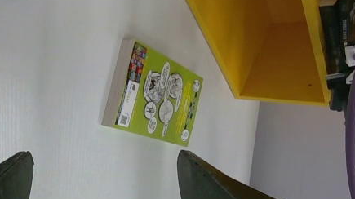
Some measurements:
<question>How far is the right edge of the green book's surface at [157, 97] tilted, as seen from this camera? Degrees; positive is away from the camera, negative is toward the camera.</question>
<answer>51</answer>
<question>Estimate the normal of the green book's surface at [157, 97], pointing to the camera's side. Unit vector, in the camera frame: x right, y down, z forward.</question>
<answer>[0.81, 0.10, -0.58]</answer>
